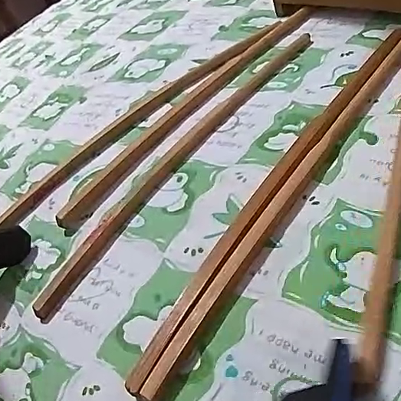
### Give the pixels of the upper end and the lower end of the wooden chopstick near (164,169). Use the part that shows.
(309,37) and (37,317)

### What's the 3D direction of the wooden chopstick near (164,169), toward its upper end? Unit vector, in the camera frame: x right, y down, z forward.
[0.63, -0.68, 0.37]

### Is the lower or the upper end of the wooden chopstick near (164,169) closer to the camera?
the lower end

